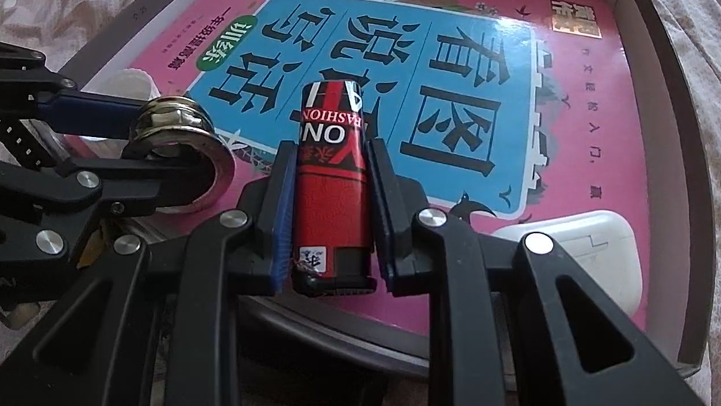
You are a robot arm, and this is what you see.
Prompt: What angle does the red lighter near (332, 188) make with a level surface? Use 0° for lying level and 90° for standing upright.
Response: 0°.

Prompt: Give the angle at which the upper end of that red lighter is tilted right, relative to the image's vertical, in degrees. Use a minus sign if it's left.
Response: -2

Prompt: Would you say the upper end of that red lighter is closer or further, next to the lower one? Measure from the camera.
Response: Further.

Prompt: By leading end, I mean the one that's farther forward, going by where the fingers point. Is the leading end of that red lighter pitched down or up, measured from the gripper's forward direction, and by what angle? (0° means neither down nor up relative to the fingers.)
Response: Up by 30°.

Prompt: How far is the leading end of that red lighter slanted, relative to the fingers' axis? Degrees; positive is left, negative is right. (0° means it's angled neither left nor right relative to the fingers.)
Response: 2

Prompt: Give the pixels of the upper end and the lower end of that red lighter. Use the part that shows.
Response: (329, 79) and (335, 296)

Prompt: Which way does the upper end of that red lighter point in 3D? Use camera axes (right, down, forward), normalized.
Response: (-0.07, -0.92, 0.38)

